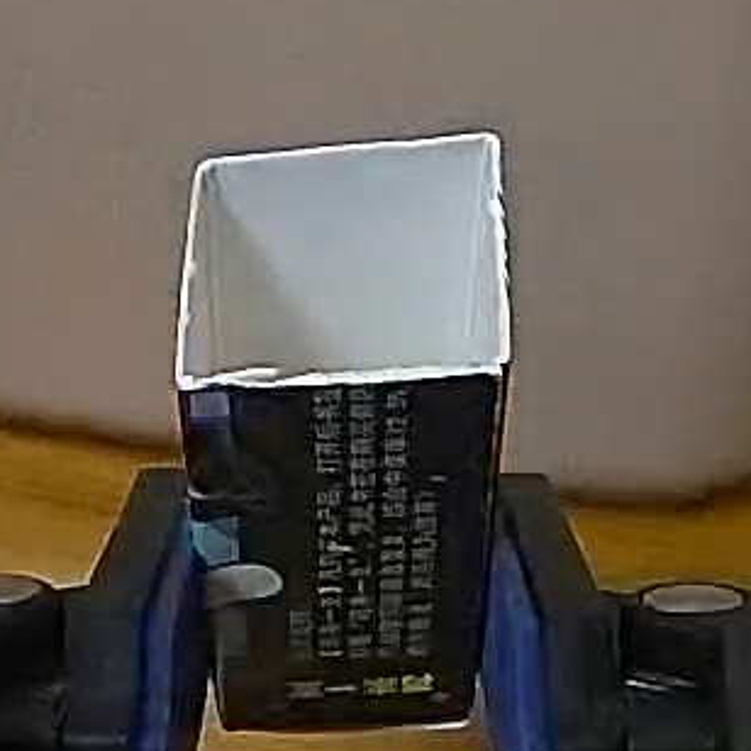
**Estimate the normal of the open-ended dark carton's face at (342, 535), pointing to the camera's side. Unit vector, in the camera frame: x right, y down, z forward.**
(0.04, 0.61, -0.79)

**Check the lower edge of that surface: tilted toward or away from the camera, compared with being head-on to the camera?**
Away.

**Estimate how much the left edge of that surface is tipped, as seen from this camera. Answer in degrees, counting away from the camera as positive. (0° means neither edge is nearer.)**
-2

